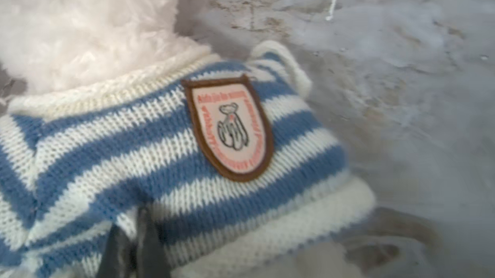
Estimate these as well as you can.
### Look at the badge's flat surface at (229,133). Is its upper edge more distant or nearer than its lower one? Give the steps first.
Normal (right, down, forward): x=0.37, y=-0.21, z=-0.90
Result: More distant.

